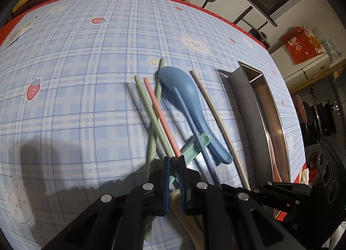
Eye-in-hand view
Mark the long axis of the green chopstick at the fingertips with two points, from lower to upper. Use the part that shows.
(171, 157) and (135, 75)
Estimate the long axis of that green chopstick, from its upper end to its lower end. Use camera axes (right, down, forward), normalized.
x=0.42, y=0.88, z=-0.22
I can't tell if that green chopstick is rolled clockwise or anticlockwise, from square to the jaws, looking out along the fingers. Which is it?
Anticlockwise.
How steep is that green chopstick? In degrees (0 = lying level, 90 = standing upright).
6 deg.
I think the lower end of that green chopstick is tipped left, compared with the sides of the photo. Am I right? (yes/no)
No.
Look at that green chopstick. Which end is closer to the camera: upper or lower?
Lower.
